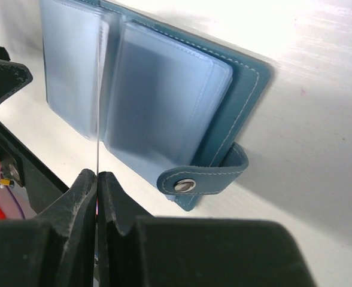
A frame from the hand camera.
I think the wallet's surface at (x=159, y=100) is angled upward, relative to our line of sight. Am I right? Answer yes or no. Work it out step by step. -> Normal (right, down, forward): (-0.52, 0.43, -0.74)
Result: no
